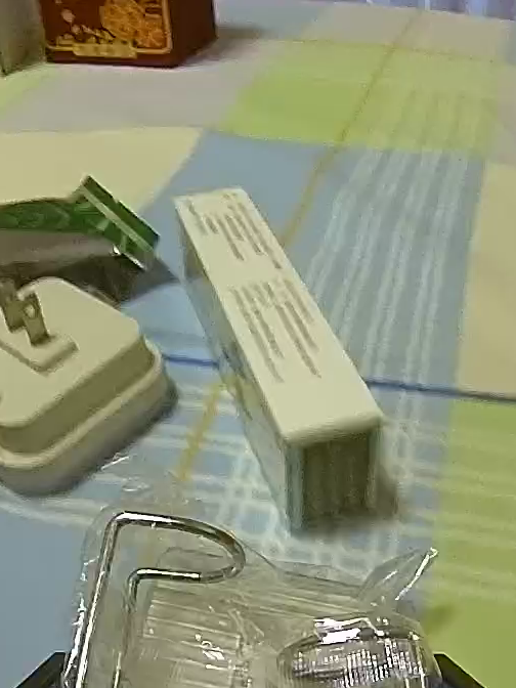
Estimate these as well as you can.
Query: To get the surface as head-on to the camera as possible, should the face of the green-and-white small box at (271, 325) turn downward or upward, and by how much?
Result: Turn it downward by 51 degrees.
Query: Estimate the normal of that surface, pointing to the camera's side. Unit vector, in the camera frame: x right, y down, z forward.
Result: (-0.03, -0.76, -0.64)
